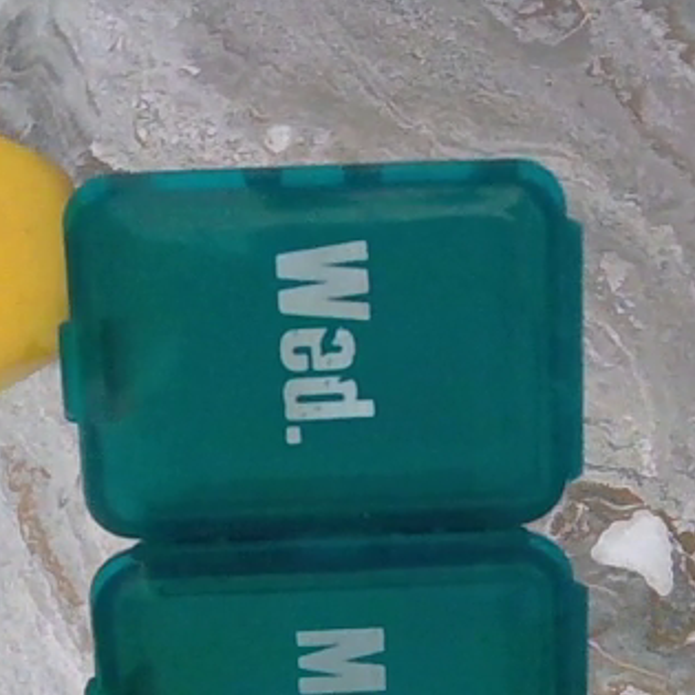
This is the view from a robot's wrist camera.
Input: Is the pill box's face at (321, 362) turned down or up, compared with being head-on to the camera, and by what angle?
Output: 0 deg
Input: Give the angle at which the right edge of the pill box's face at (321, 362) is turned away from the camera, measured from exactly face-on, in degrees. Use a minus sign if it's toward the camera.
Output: -3
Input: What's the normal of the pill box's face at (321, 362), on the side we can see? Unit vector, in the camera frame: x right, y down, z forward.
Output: (-0.03, -0.02, -1.00)
